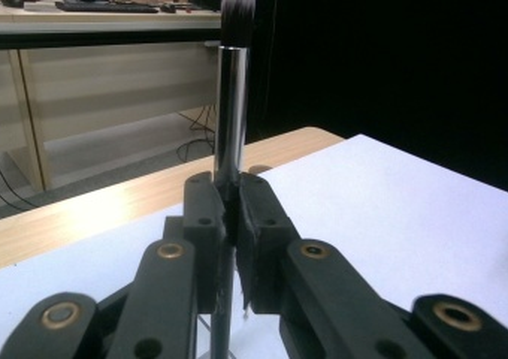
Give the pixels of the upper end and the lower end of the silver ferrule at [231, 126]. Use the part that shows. [236, 47] and [227, 199]
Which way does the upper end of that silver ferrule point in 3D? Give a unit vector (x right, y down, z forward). x=0.08, y=-0.93, z=-0.35
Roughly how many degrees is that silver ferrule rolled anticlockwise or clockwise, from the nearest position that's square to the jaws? Clockwise by 1 degree.
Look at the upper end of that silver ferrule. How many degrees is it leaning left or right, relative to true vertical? Left by 7 degrees.
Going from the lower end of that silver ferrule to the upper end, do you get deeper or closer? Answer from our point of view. Closer.
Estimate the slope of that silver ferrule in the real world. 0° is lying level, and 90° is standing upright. 76 degrees.
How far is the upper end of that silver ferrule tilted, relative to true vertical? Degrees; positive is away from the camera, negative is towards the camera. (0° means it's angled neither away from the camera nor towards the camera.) 13
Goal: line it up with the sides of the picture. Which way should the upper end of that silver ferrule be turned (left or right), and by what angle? Turn it left by 3 degrees.
